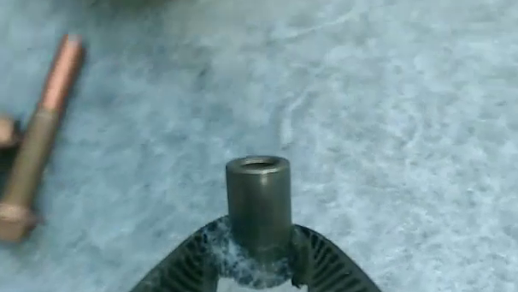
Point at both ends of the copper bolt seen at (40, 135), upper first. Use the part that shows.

(75, 35) and (4, 239)

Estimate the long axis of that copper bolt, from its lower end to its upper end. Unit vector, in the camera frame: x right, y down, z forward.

(0.24, -0.95, 0.18)

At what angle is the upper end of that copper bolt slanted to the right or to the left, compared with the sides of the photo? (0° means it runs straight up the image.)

19° right

